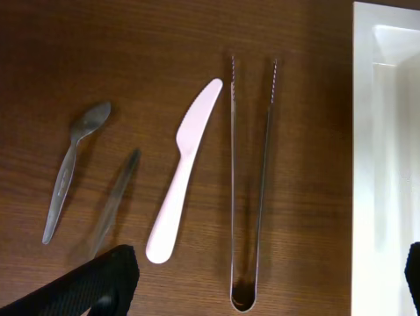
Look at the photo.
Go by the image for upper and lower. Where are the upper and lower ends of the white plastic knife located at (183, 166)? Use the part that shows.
(209, 75) and (156, 263)
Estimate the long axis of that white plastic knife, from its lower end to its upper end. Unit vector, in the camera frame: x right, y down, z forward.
(0.25, -0.95, 0.17)
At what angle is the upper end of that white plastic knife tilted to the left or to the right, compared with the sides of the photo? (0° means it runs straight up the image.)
right by 16°
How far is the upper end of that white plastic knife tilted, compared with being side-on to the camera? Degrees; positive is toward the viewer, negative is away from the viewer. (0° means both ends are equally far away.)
-7
